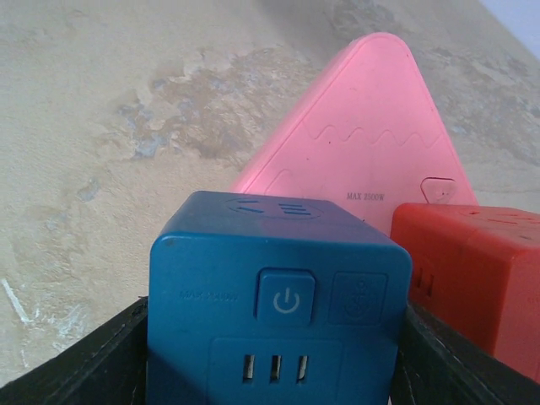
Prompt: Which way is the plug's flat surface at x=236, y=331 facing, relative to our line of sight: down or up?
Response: down

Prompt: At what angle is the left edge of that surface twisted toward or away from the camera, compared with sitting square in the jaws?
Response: toward the camera by 7 degrees

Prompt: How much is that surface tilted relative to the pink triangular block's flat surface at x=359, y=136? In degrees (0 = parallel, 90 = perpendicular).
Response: 2 degrees

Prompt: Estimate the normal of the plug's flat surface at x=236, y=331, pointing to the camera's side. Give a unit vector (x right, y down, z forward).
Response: (0.10, 0.15, -0.98)

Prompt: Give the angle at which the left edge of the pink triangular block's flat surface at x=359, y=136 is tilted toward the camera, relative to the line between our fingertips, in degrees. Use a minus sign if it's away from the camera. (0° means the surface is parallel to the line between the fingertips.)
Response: 8

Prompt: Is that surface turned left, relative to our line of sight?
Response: no

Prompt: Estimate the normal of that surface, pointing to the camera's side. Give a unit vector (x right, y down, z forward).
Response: (0.12, 0.16, -0.98)

